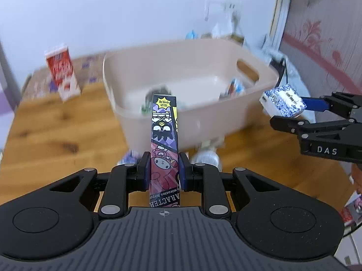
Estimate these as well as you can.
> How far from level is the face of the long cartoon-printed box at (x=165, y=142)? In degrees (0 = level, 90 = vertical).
14 deg.
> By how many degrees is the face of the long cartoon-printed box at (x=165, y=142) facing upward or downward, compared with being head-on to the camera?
Up by 22 deg.
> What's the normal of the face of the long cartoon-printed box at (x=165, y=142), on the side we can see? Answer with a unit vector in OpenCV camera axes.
(0.15, -0.41, -0.90)
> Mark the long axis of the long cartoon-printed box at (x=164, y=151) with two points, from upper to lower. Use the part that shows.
(x=164, y=94) and (x=164, y=207)
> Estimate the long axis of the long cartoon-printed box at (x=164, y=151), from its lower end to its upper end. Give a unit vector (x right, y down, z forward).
(-0.04, -0.92, 0.40)
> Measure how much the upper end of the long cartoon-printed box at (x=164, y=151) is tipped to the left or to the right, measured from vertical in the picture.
0 deg.
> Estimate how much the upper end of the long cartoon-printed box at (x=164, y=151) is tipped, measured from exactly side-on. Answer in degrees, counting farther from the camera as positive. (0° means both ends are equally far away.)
21
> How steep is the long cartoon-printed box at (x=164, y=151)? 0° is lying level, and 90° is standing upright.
15 deg.
